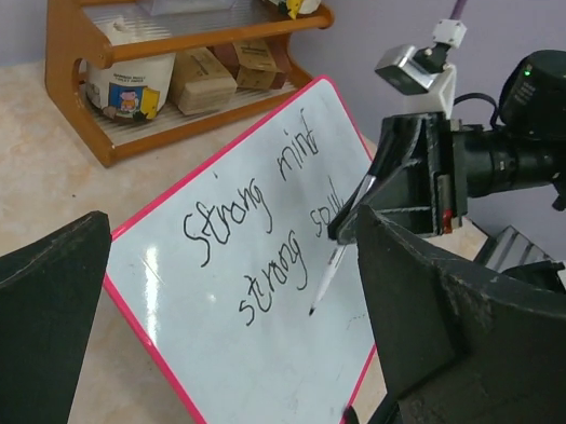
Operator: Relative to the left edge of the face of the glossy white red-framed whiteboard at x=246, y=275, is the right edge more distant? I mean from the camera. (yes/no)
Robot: yes
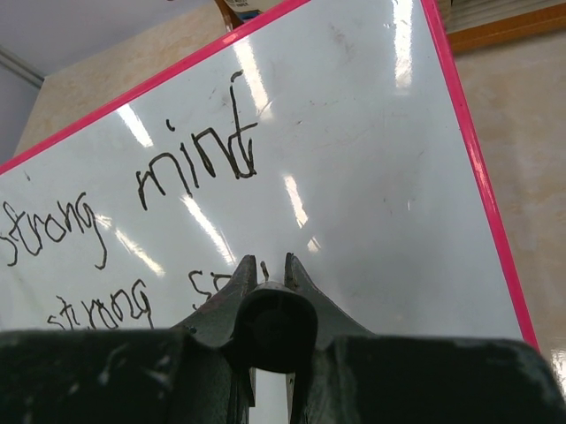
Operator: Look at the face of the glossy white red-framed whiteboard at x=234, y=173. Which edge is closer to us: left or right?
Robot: right
